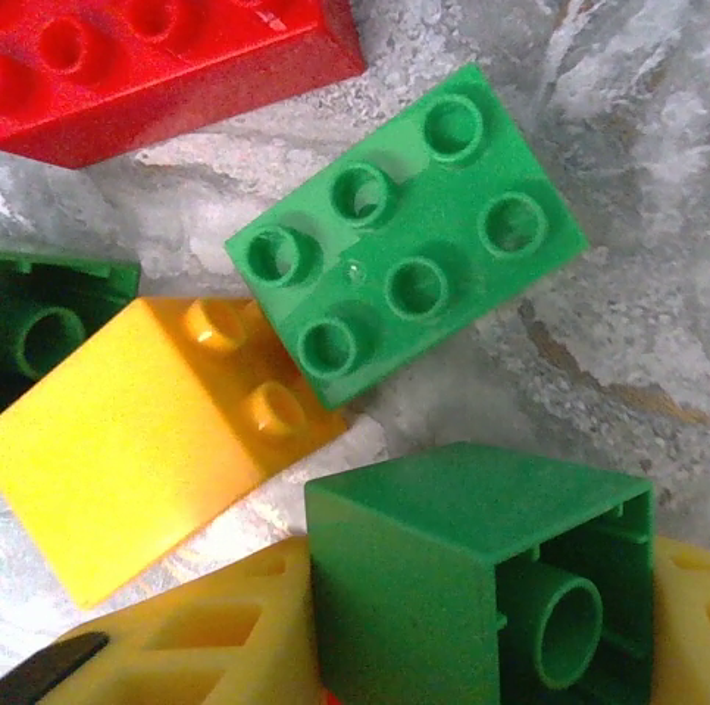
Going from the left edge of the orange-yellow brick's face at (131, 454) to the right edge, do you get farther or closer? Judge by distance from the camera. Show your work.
Normal (right, down, forward): x=-0.34, y=0.08, z=-0.94
Result: closer
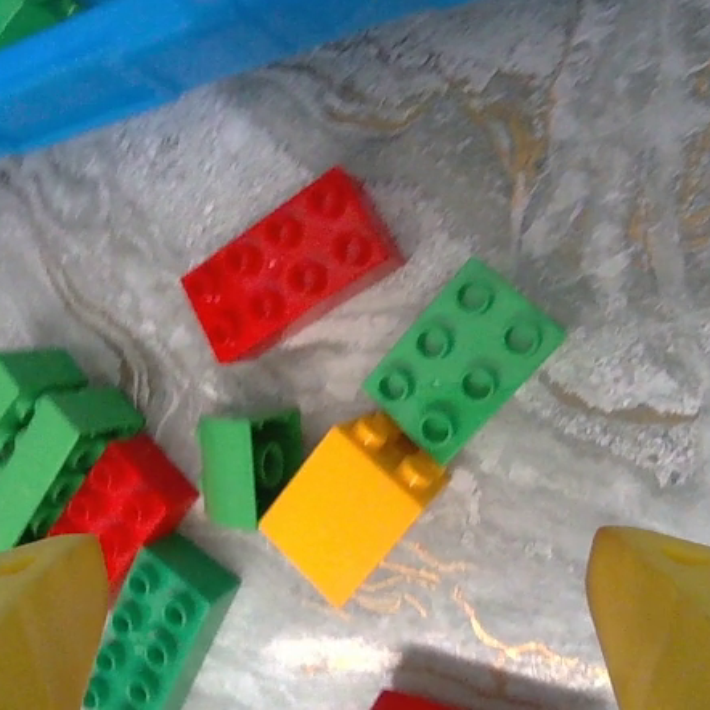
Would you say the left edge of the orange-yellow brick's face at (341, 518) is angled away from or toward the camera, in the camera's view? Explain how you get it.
Normal (right, down, forward): x=-0.36, y=0.05, z=-0.93
Result: away from the camera
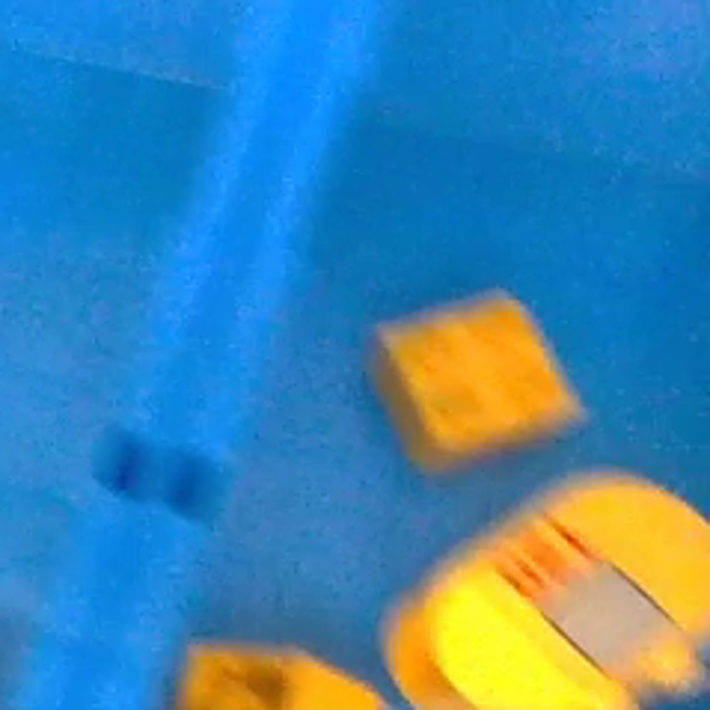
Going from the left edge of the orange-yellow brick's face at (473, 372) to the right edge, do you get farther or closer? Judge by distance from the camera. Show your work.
Normal (right, down, forward): x=0.16, y=-0.36, z=-0.92
Result: farther
